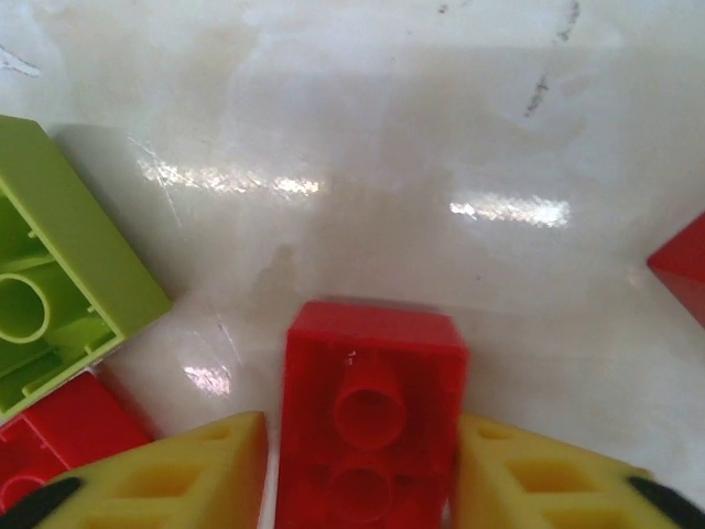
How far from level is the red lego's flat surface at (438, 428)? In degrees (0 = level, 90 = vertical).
4 deg
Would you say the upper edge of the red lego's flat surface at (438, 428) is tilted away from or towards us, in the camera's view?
towards
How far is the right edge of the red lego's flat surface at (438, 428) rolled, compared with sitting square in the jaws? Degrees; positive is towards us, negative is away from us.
1
